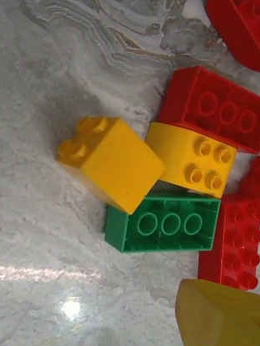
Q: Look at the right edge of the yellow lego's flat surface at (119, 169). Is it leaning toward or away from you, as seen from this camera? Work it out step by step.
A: Normal (right, down, forward): x=0.53, y=0.16, z=-0.83
Result: away
